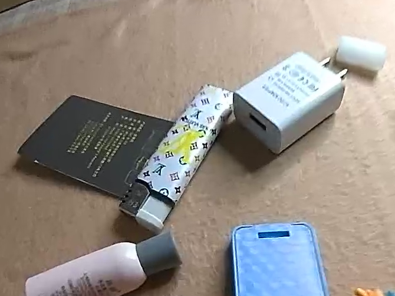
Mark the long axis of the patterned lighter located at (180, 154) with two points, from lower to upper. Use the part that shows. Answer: (138, 224) and (224, 86)
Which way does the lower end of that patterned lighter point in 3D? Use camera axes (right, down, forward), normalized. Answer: [-0.47, 0.77, -0.44]
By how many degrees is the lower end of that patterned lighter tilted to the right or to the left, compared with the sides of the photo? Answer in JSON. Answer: {"direction": "left", "degrees": 32}
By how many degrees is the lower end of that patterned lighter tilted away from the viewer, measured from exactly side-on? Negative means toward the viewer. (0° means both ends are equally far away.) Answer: -25
